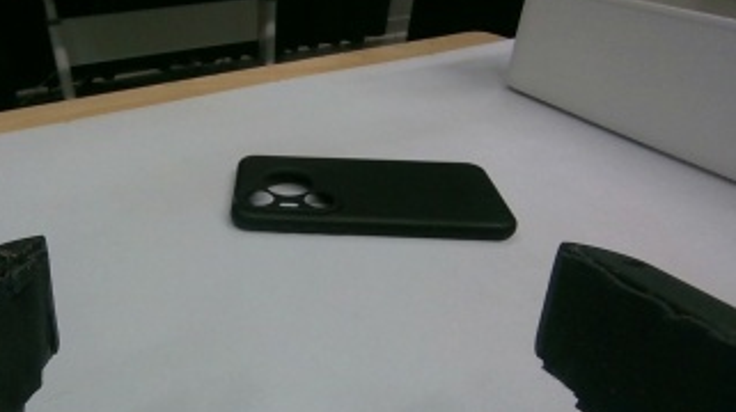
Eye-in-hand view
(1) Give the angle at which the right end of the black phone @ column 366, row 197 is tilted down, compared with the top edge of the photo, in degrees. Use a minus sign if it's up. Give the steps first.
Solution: Ends: right column 517, row 200; left column 232, row 194
Result: 1
